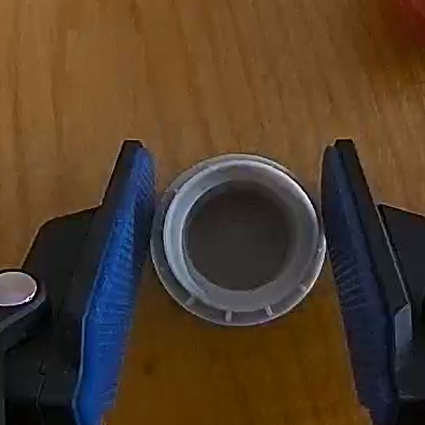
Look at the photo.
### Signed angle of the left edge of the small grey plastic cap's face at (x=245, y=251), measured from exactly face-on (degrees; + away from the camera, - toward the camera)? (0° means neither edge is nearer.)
5

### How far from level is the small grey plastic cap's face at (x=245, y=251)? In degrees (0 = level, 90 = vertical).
13 degrees

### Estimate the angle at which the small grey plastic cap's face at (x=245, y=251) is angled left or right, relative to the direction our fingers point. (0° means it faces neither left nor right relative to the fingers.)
left by 7 degrees

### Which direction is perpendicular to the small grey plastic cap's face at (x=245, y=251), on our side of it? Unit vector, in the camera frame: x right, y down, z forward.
[-0.13, -0.02, -0.99]

